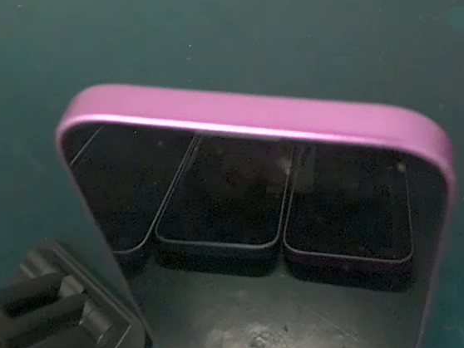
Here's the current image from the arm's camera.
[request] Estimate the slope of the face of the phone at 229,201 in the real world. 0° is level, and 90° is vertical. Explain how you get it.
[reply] Normal (right, down, forward): [-0.18, 0.82, -0.54]
Up: [-0.19, -0.26, -0.95]
Result: 71°
